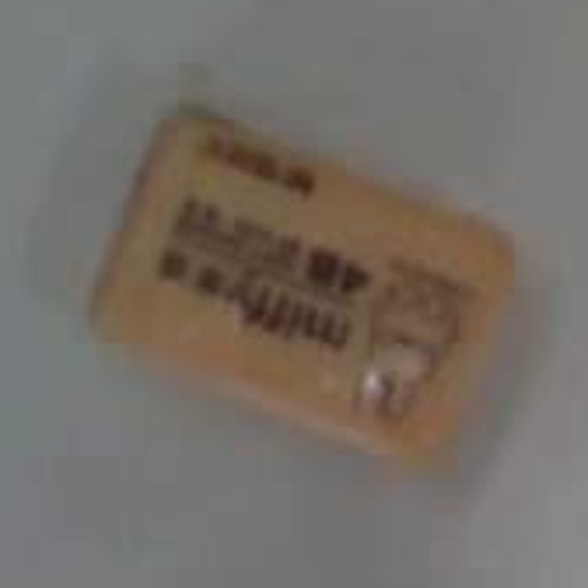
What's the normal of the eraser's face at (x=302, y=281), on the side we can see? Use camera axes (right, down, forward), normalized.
[0.22, 0.07, -0.97]

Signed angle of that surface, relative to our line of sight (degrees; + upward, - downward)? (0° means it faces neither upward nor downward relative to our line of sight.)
-4

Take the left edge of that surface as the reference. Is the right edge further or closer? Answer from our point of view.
further

